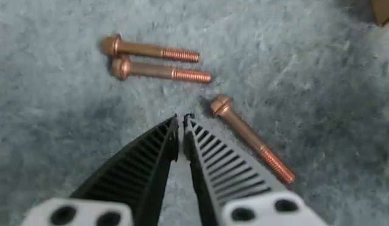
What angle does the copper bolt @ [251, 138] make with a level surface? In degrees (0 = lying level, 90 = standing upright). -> 7°.
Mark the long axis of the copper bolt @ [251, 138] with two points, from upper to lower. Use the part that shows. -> [214, 99] and [292, 182]
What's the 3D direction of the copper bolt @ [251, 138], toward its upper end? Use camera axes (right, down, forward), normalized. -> (-0.67, -0.73, 0.11)
